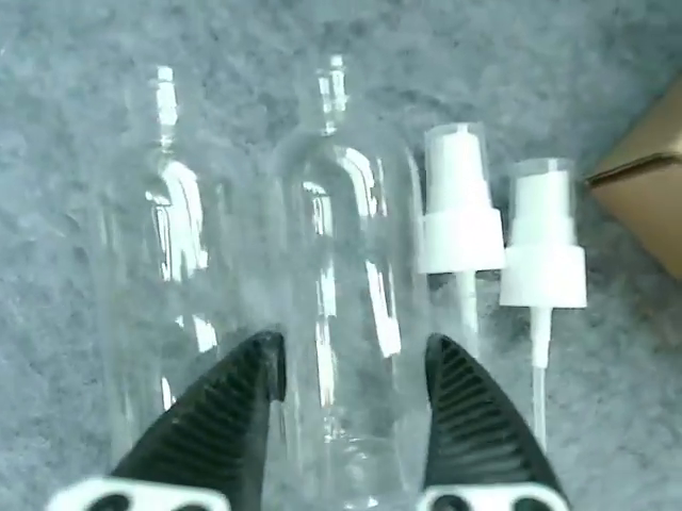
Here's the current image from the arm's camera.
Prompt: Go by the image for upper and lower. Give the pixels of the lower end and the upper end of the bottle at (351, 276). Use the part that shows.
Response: (360, 508) and (342, 54)

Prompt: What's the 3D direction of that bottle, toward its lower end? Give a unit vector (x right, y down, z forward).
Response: (0.04, 0.99, -0.10)

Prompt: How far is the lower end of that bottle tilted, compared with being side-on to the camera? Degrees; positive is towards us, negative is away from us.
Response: 4

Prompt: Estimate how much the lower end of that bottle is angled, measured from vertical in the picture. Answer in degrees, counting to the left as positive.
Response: -2

